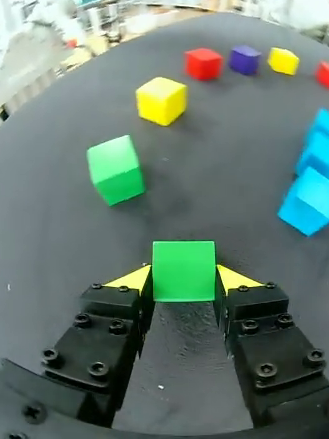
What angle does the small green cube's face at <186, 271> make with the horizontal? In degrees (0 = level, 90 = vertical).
7°
